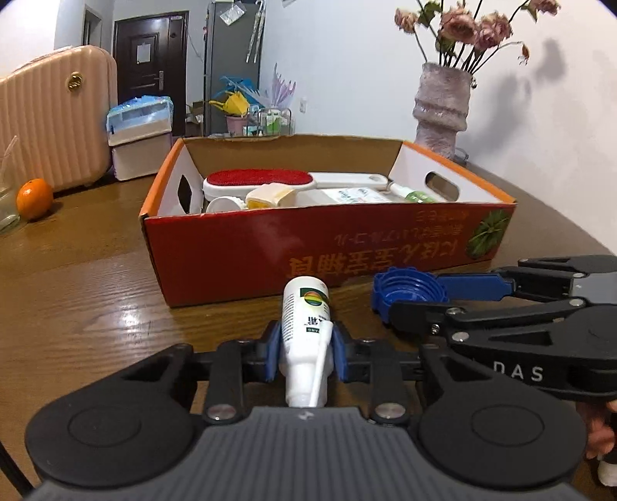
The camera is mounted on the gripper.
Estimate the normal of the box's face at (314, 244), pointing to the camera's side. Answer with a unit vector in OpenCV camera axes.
(0.29, 0.58, -0.76)

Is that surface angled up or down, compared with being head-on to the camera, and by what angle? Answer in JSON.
{"direction": "down", "degrees": 36}

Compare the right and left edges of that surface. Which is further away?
The right edge

